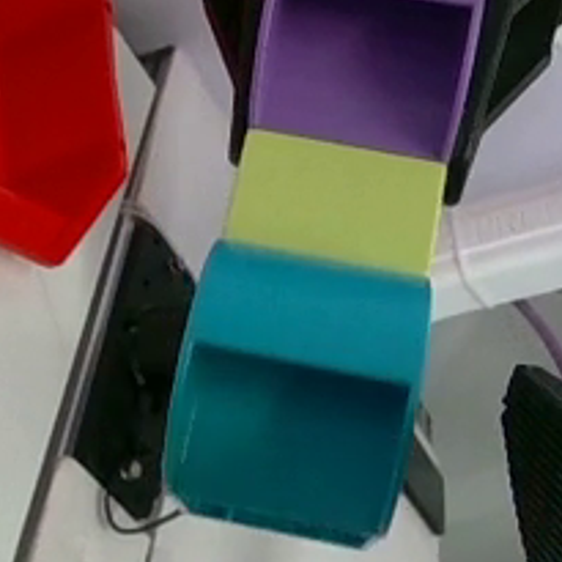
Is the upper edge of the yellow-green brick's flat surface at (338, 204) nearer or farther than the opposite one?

Farther

